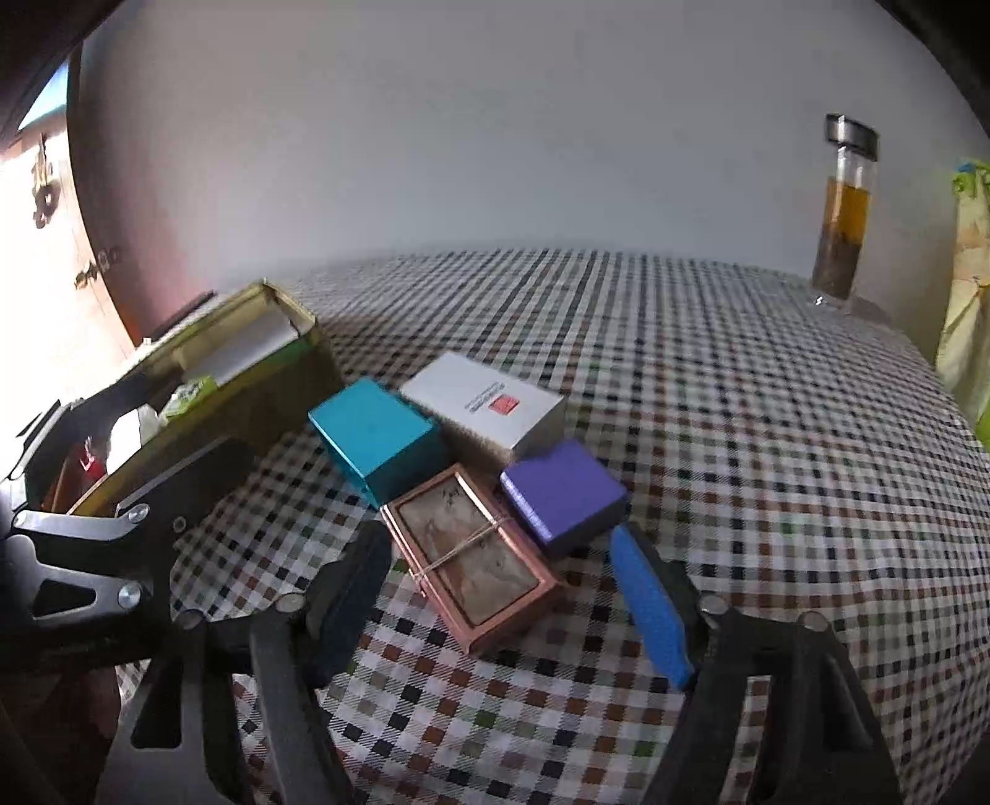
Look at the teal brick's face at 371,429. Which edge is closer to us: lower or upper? Lower.
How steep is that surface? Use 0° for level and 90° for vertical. 0°.
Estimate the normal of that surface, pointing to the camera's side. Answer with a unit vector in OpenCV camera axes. (-0.11, -0.75, -0.65)
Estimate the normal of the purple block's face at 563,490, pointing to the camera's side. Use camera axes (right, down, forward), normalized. (-0.12, -0.75, -0.65)
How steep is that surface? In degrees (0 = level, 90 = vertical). 0°.
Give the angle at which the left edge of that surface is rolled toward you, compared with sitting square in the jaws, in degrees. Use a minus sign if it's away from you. -7
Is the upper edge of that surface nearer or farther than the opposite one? Farther.
